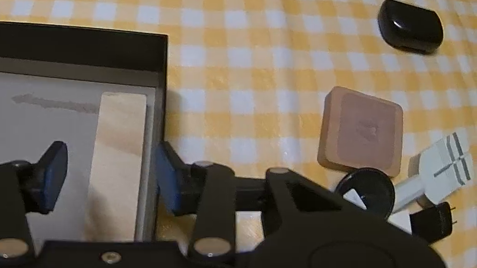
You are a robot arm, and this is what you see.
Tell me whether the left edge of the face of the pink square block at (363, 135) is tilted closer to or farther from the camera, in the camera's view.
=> closer to the camera
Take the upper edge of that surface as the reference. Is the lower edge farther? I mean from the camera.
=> no
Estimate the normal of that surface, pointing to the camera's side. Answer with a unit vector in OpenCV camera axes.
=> x=0.18, y=-0.28, z=-0.94
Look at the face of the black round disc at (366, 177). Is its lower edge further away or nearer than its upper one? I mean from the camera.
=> nearer
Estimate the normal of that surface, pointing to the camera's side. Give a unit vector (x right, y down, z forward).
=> x=-0.34, y=-0.43, z=-0.83
